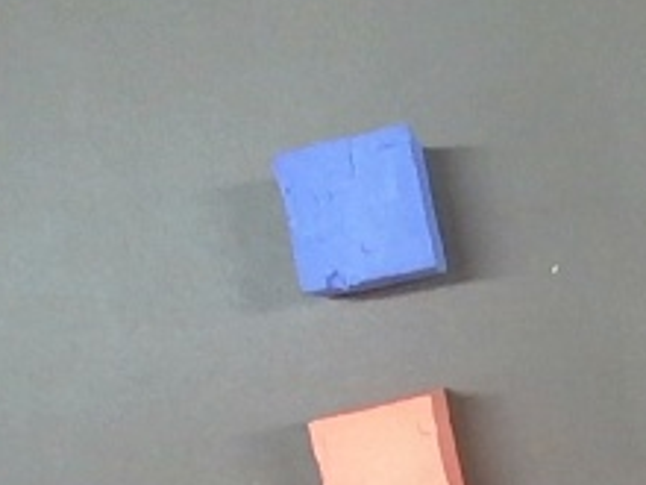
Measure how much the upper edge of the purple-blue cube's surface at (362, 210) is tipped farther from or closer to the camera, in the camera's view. 6 degrees farther
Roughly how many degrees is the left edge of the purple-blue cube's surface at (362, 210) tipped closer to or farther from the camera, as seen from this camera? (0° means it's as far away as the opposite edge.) 9 degrees farther
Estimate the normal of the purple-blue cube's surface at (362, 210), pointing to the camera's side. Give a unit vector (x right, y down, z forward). x=-0.18, y=-0.07, z=-0.98
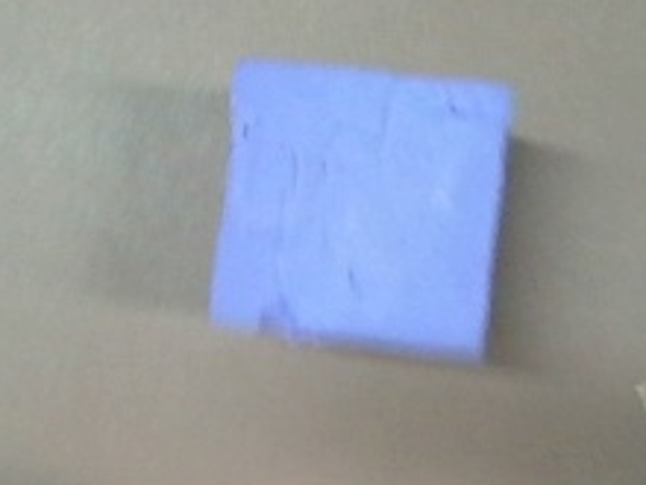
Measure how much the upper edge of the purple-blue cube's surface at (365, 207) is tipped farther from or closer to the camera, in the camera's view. 3 degrees farther
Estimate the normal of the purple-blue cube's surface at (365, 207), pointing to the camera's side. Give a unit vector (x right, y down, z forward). x=-0.04, y=-0.03, z=-1.00
